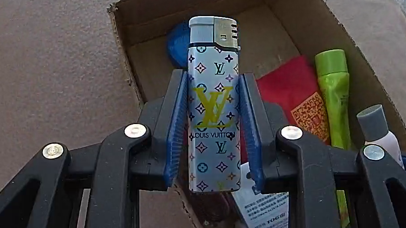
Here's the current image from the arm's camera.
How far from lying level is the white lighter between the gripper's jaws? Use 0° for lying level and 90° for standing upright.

13°

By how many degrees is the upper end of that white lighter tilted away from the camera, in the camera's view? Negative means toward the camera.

2

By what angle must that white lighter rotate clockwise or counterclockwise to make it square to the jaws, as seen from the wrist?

0°

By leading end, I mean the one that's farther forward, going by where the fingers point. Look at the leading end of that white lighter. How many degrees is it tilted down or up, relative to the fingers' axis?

up by 52°

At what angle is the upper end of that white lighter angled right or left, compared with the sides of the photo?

0°

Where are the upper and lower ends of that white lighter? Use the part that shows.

(213, 16) and (213, 192)

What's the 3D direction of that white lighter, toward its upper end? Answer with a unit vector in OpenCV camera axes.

(0.01, -1.00, 0.00)

